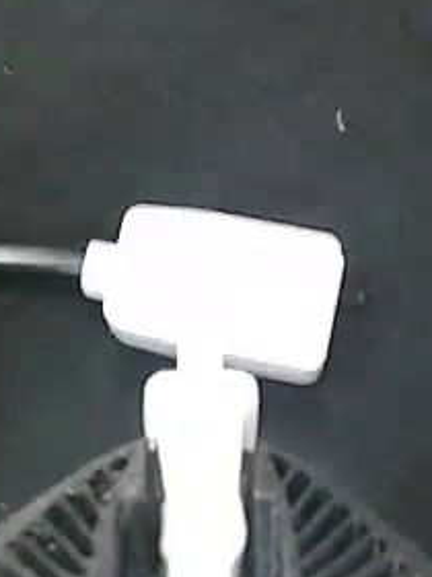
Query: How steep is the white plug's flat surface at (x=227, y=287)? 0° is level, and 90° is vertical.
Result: 9 degrees.
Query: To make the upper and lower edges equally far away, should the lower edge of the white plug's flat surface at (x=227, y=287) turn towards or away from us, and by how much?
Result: Turn it away from us by 9 degrees.
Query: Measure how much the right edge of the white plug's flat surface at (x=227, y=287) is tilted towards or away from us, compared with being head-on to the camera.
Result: Towards us by 5 degrees.
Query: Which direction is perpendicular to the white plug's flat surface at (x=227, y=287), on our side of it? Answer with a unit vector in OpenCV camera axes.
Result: (-0.09, -0.15, -0.98)
